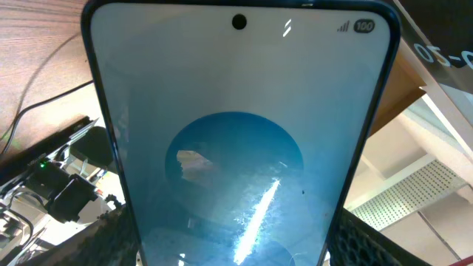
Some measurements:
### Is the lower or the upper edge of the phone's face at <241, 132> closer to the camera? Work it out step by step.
Normal (right, down, forward): (-0.03, 0.44, -0.90)
Result: Upper

